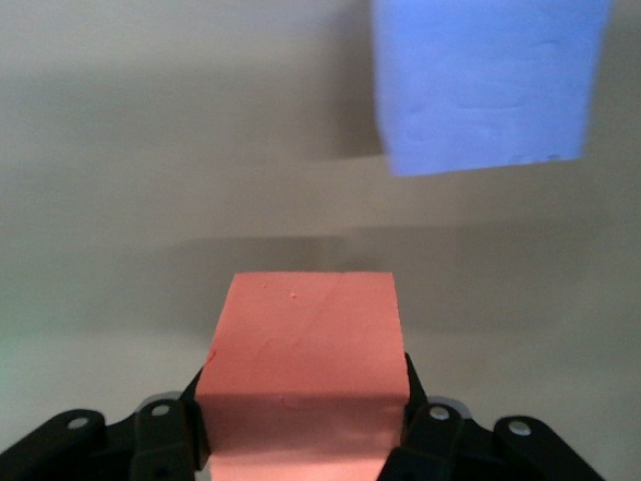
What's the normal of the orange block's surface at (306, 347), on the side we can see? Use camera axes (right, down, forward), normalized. x=-0.02, y=-0.86, z=-0.51
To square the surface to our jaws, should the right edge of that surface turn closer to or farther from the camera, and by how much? Turn it closer to the camera by 1 deg.
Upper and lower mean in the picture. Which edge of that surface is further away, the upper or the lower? Upper.
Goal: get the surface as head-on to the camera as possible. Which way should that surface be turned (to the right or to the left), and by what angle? Turn it right by 3 deg.
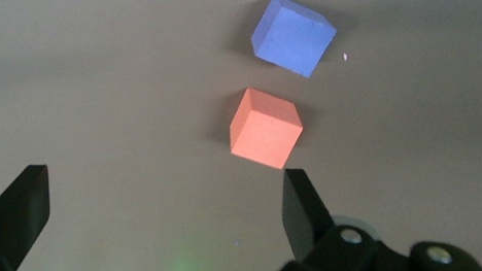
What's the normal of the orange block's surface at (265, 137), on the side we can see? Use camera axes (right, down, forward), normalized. x=0.05, y=0.52, z=-0.85
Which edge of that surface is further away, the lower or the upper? Lower.
